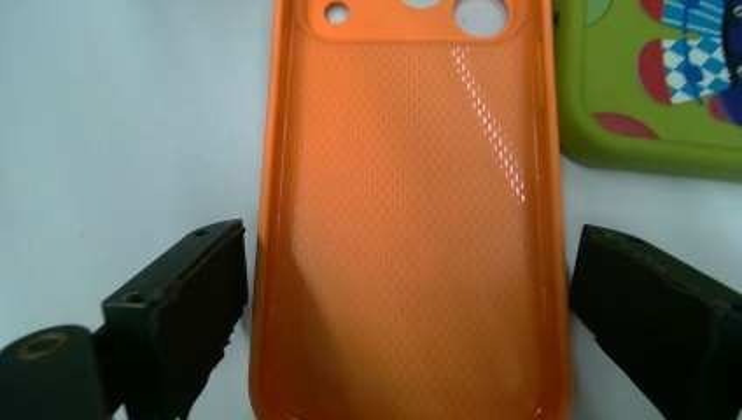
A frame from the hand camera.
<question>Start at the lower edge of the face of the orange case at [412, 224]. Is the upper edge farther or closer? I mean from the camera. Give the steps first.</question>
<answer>Normal (right, down, forward): [-0.02, -0.19, -0.98]
Result: Farther</answer>
